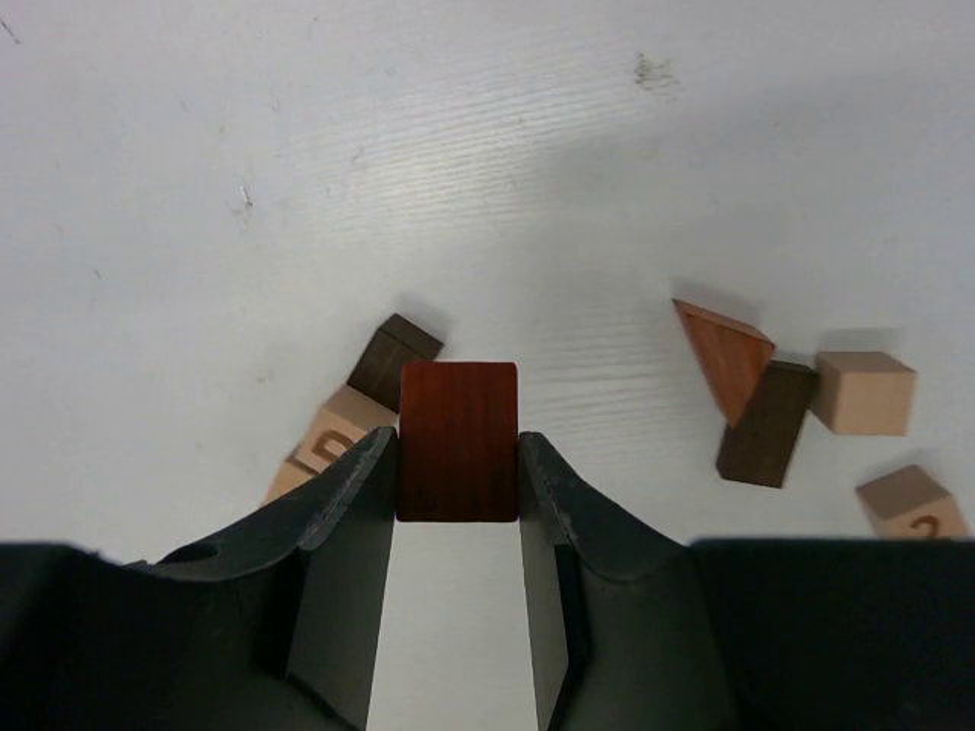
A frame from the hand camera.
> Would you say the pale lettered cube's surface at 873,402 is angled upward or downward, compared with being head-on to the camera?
Down
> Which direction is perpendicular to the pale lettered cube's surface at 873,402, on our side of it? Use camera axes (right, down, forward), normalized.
x=-0.13, y=0.30, z=-0.94
